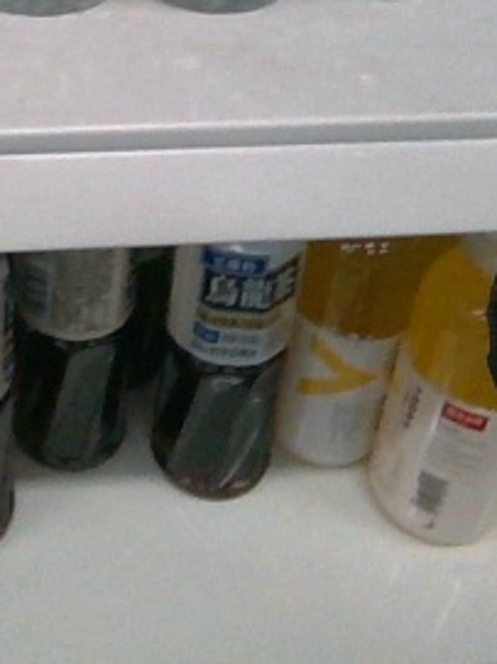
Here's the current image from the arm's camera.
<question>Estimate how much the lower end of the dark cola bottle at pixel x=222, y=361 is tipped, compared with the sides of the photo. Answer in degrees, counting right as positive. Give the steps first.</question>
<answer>Ends: lower x=200, y=496; upper x=243, y=231
Result: -9</answer>
